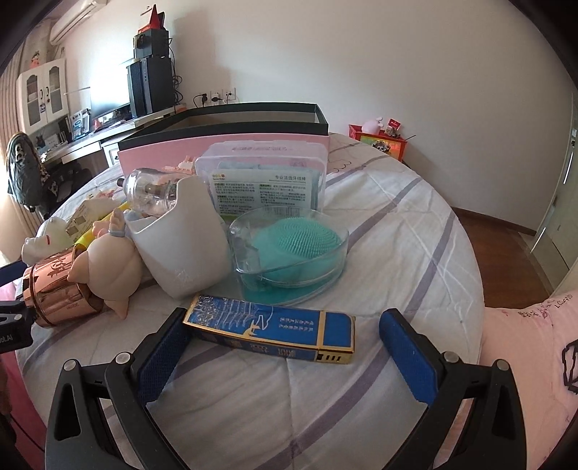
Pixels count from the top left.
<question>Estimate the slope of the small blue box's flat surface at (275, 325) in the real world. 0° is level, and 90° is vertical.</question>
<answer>3°</answer>
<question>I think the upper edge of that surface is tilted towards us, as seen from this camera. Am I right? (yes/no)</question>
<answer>No</answer>
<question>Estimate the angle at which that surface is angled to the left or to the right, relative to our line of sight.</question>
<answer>To the left by 3°</answer>
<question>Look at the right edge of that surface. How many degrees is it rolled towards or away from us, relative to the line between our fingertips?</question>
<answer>Towards us by 1°</answer>
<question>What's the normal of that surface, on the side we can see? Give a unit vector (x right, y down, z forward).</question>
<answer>x=0.01, y=-0.81, z=-0.59</answer>
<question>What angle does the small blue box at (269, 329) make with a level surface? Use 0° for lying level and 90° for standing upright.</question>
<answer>2°</answer>
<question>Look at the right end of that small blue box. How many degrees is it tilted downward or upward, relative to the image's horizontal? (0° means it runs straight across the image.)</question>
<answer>Downward by 10°</answer>
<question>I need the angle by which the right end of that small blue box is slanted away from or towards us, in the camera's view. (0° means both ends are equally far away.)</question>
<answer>Towards us by 11°</answer>
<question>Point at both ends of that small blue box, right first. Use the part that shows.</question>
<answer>(355, 340) and (185, 310)</answer>
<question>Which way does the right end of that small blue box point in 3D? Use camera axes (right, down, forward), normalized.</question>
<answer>x=0.99, y=0.10, z=-0.13</answer>
